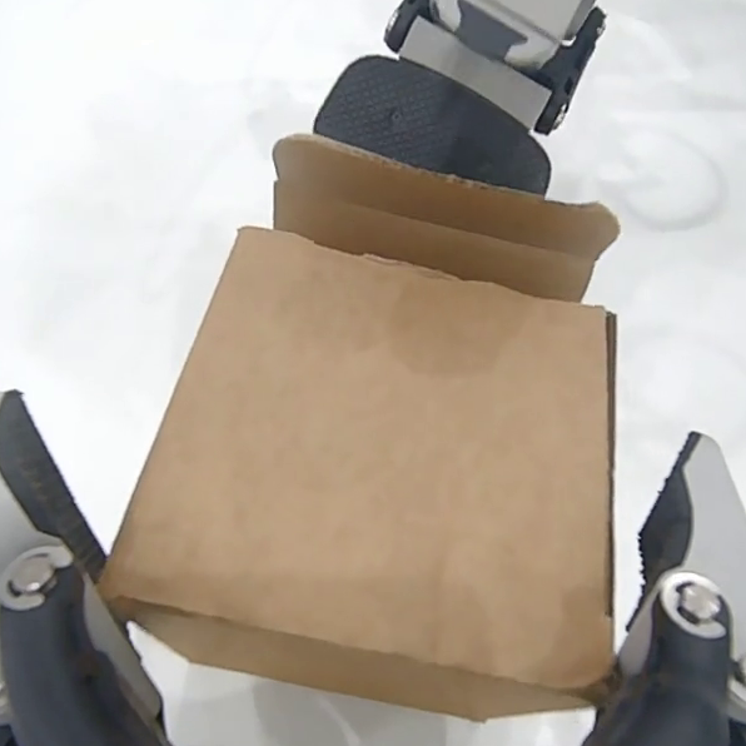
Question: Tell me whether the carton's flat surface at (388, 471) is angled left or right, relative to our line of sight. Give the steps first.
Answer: Normal (right, down, forward): [0.13, -0.57, -0.81]
Result: right

